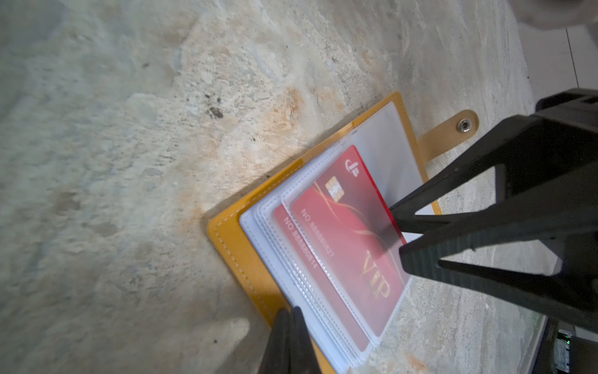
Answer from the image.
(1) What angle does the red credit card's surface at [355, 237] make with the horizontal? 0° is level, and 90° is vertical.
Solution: 2 degrees
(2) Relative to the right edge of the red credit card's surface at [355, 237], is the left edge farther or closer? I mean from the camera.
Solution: closer
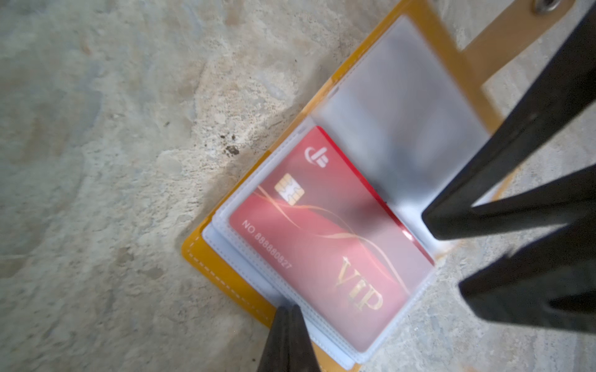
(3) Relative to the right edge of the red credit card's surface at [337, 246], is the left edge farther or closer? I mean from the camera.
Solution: closer
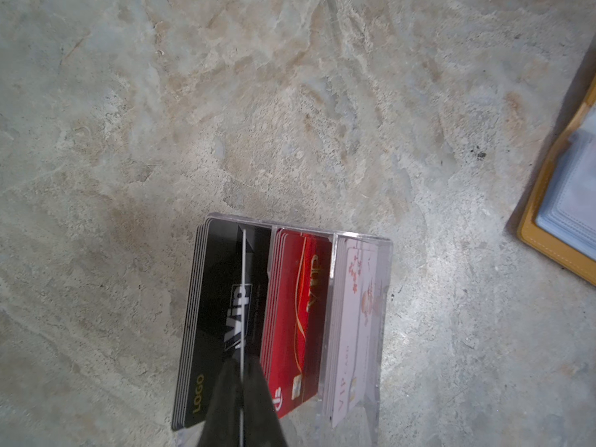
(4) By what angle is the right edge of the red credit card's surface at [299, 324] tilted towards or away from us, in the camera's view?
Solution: 60 degrees away from us
